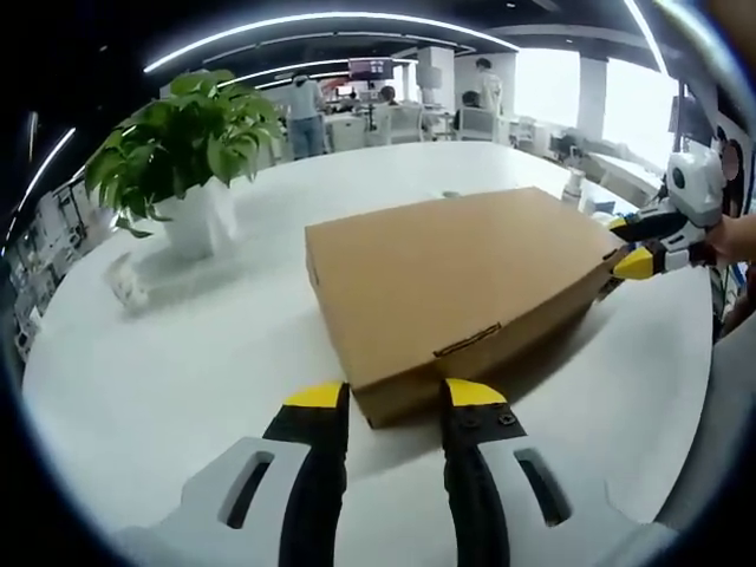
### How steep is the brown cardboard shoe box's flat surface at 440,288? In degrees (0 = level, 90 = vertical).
1 deg

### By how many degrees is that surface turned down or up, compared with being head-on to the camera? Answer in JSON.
{"direction": "up", "degrees": 46}

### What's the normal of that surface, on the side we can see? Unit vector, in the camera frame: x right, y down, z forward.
[-0.06, -0.74, -0.67]

